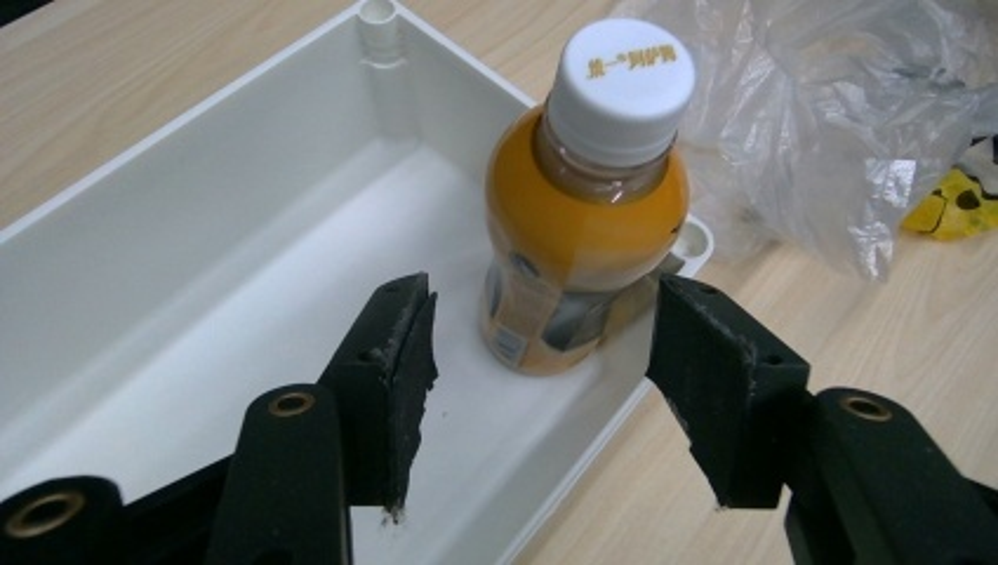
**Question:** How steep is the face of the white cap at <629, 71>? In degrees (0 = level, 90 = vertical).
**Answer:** 3 degrees

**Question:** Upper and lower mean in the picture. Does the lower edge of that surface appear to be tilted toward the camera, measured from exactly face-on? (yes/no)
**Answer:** yes

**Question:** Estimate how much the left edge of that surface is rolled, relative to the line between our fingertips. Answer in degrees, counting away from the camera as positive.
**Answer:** -3

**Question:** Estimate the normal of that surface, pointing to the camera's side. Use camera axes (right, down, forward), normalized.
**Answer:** [0.06, -0.34, -0.94]

